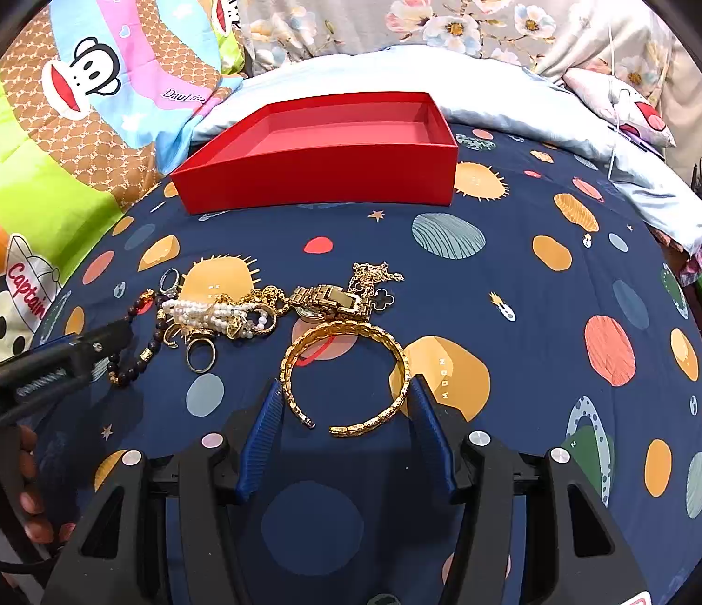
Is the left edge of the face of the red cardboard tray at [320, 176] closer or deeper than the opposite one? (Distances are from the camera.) deeper
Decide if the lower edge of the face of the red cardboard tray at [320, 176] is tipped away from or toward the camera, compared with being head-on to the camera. away
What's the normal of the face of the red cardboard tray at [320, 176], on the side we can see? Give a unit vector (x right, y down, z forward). (-0.14, 0.79, -0.60)
